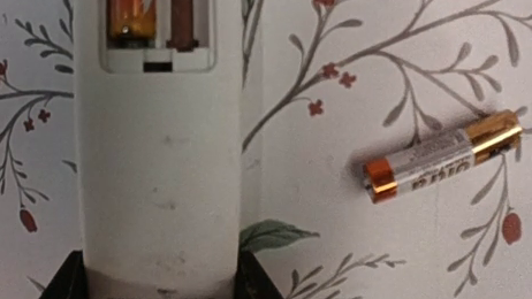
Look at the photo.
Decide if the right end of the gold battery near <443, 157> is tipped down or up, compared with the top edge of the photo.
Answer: Up
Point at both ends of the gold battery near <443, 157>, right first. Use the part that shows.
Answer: <519, 122> and <365, 186>
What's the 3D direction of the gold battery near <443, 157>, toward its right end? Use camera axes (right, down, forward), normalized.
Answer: (0.96, -0.28, -0.06)
